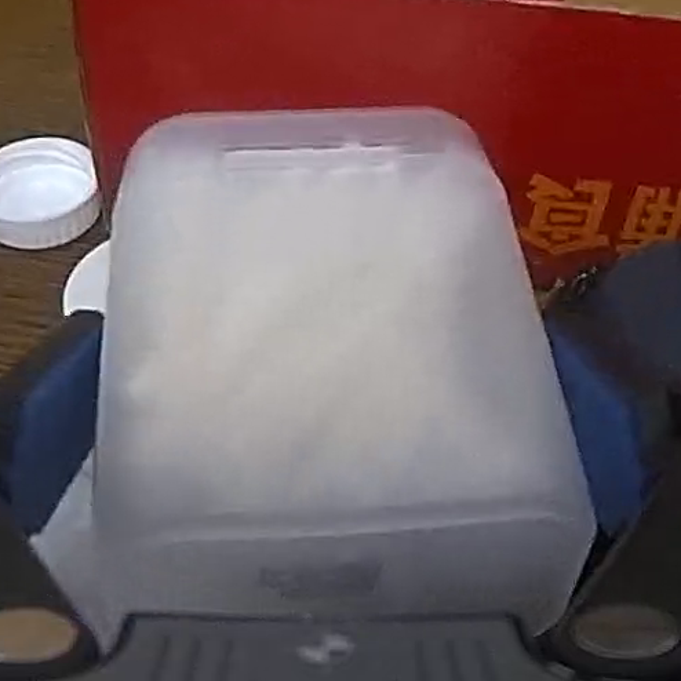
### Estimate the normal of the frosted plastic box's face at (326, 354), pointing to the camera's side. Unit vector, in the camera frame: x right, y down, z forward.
(0.00, -0.64, -0.76)

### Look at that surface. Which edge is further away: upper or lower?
Upper.

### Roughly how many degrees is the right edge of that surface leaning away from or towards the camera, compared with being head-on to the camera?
Towards by 1°.

